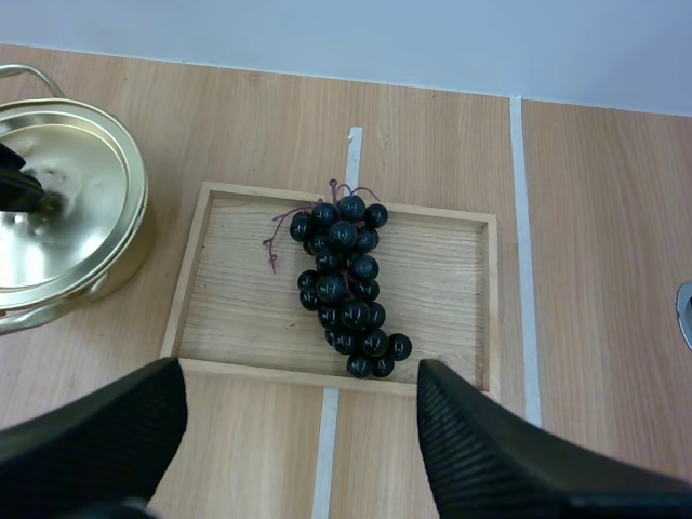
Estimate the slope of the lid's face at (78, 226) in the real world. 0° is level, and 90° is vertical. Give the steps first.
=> Normal (right, down, forward): x=0.08, y=-0.35, z=-0.93
Up: x=0.03, y=-0.33, z=-0.94
Result: 3°
